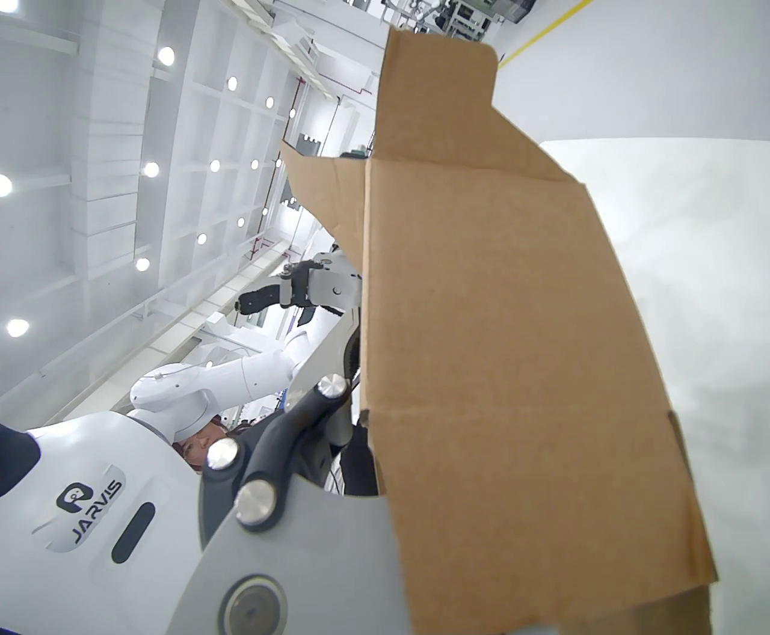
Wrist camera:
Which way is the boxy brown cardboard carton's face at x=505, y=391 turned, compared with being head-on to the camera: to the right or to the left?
right
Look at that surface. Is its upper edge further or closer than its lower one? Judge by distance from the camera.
further
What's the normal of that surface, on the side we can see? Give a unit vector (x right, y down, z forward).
[0.08, -0.39, -0.92]
